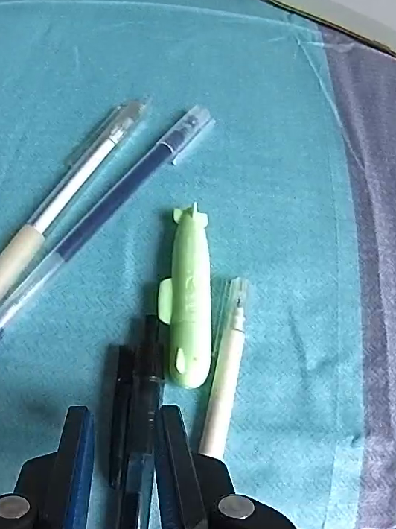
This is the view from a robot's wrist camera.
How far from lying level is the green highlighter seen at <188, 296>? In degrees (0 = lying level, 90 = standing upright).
1°
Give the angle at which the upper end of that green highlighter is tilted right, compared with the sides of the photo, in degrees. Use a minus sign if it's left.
1
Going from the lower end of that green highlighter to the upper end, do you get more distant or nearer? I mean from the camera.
more distant
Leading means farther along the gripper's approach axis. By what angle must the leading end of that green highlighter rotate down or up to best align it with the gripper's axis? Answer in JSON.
{"turn": "down", "degrees": 49}
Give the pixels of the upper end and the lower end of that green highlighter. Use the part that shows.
<190, 204> and <185, 388>
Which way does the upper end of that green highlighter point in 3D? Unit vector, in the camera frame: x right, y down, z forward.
[0.01, -0.86, 0.52]
